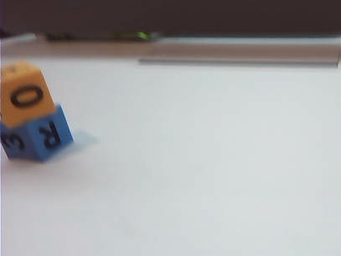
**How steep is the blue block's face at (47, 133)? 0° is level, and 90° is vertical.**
90 deg

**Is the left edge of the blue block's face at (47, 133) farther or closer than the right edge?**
closer

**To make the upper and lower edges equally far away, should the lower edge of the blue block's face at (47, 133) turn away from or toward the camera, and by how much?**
turn it 6 deg toward the camera

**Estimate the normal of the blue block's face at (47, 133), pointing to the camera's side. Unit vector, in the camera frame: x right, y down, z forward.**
(0.86, 0.07, -0.50)

